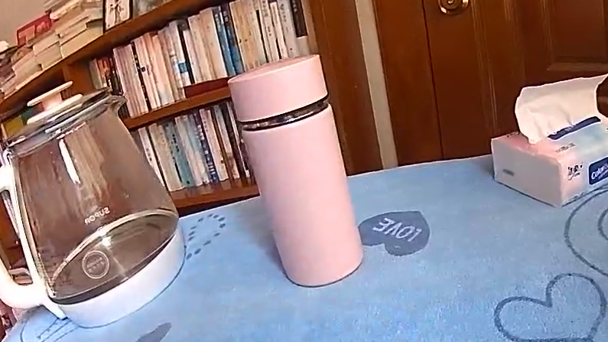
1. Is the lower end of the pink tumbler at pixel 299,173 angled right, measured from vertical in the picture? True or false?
True
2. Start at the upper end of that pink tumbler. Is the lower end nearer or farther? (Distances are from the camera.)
Farther
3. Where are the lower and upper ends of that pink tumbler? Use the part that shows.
332,282 and 270,63
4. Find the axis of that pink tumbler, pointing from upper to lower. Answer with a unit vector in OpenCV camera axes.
[0.27, 0.92, 0.29]
